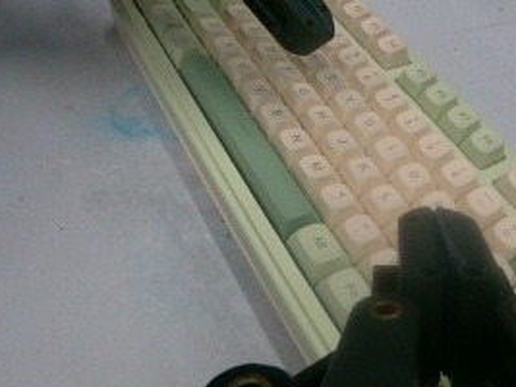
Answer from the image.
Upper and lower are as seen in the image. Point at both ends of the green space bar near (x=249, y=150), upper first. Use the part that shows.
(x=189, y=56) and (x=301, y=231)
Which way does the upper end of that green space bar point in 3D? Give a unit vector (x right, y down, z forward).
x=-0.40, y=-0.70, z=0.59
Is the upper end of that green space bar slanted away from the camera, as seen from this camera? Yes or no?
Yes
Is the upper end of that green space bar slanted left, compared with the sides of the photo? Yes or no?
Yes
